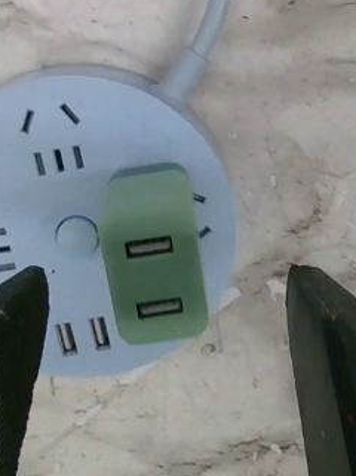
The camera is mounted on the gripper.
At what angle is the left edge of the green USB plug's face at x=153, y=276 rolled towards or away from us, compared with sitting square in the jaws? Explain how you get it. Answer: Normal (right, down, forward): (0.00, 0.35, -0.94)
Line between the fingertips: (1.00, 0.00, -0.02)
Result: 1 degree towards us
